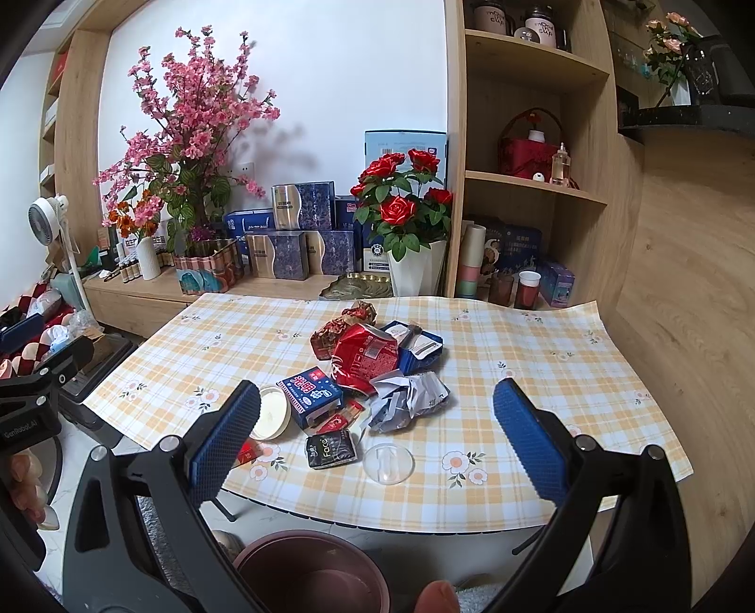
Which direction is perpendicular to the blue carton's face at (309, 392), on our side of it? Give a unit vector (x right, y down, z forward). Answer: x=0.00, y=-0.89, z=-0.45
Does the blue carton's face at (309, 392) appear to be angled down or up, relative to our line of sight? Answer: Up
